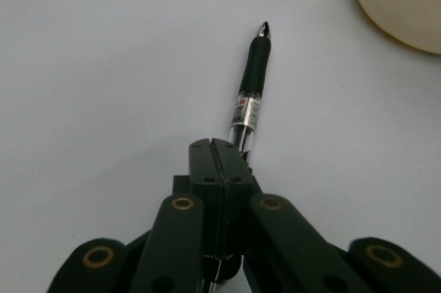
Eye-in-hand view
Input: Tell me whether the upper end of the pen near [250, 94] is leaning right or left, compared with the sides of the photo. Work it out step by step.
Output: Ends: upper [264, 22]; lower [237, 159]
Result: Right.
